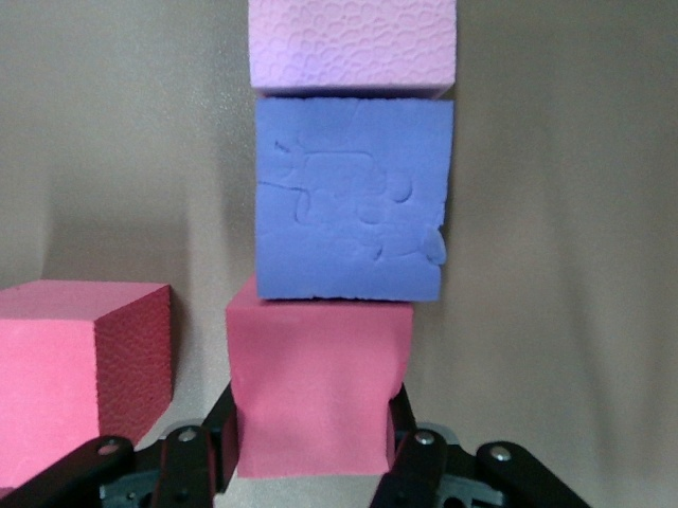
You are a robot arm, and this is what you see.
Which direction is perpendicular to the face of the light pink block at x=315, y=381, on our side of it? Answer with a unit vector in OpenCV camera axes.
(0.05, 0.18, -0.98)

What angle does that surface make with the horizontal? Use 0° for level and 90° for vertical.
4°

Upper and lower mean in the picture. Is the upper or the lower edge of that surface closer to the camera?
the upper edge

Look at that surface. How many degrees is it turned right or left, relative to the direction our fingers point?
3° right

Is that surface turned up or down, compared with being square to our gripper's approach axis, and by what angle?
6° down

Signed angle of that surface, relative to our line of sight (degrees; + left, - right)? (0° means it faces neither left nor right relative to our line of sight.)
0

